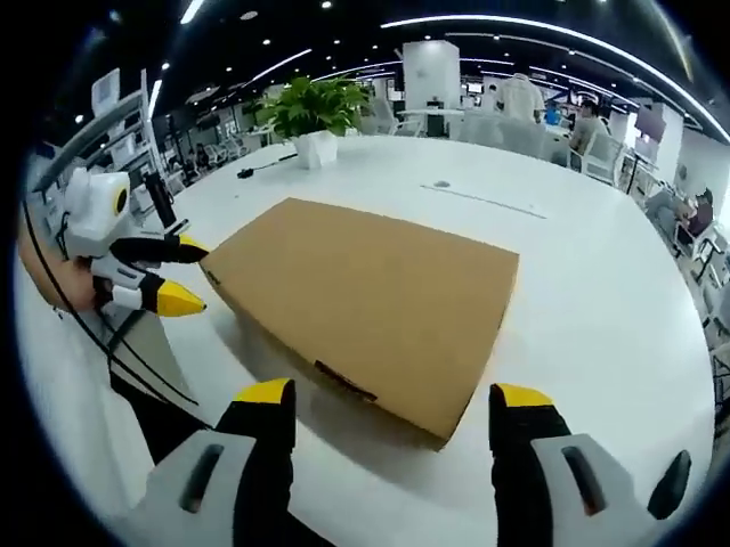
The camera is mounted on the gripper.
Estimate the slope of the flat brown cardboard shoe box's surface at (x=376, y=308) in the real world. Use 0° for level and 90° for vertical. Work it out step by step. Normal (right, down, forward): x=-0.16, y=-0.73, z=-0.66
Up: x=-0.14, y=-0.74, z=-0.66
Result: 2 degrees
